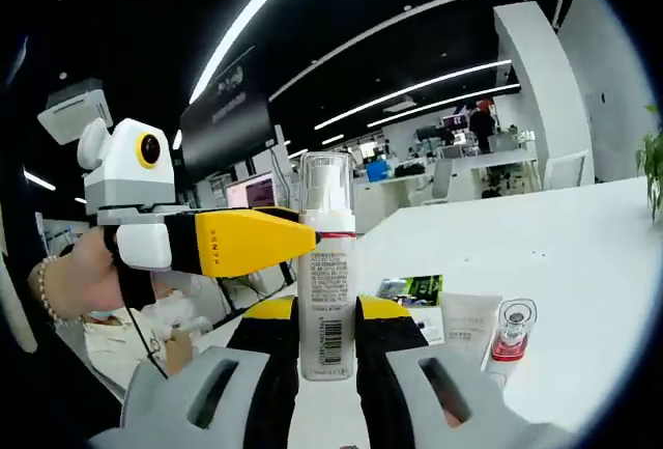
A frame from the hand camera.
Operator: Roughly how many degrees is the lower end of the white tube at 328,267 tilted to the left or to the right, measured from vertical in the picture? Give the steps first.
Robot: Ends: lower 325,380; upper 330,152
Result: left by 1°
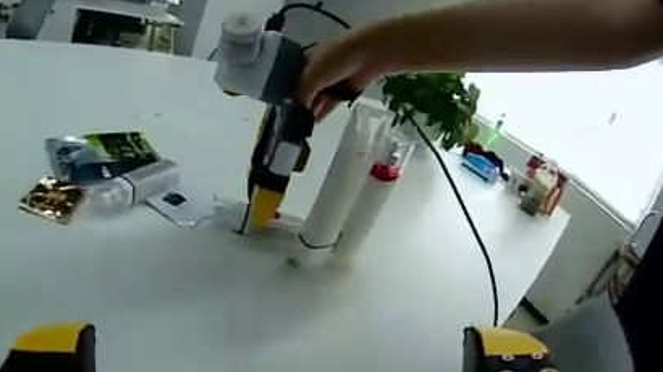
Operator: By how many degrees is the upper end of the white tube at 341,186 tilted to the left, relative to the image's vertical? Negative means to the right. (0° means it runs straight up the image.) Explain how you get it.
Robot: Ends: upper 377,105; lower 302,266
Result: -25
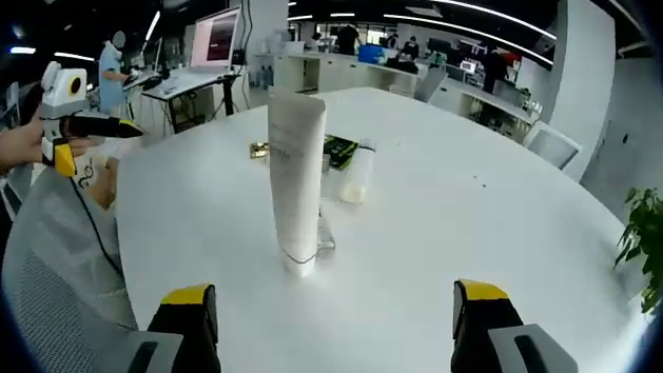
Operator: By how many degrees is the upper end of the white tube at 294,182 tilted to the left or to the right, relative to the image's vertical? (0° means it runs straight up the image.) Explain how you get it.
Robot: Ends: upper 292,87; lower 301,276
Result: left by 3°
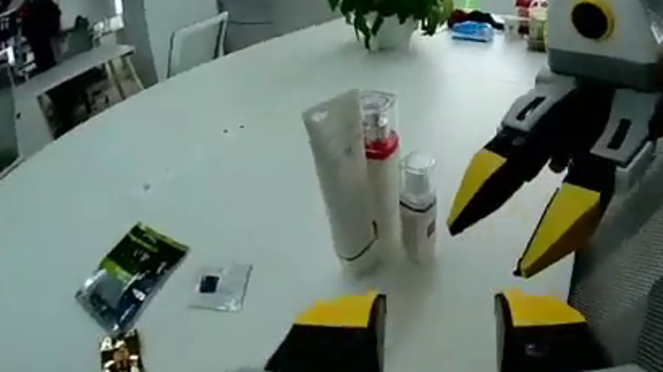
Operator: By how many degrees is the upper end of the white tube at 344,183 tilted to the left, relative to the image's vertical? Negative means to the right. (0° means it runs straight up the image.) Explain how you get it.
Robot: Ends: upper 330,94; lower 362,272
Result: 10
